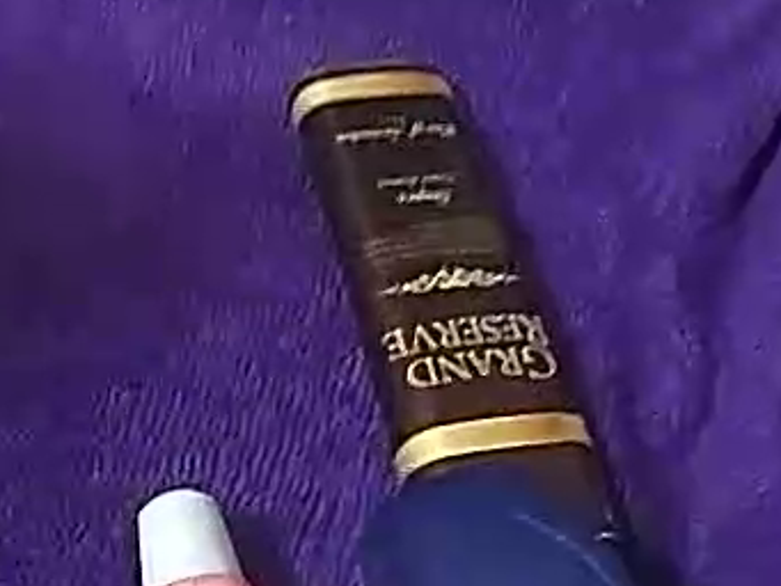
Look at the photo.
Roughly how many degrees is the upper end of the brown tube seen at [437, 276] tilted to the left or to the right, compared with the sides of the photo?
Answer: left by 19 degrees
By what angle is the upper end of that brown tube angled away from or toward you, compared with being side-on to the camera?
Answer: away by 37 degrees
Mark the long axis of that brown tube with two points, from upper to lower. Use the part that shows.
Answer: [357, 58] and [507, 497]
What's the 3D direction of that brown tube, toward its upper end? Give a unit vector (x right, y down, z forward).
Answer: (-0.24, -0.77, 0.59)
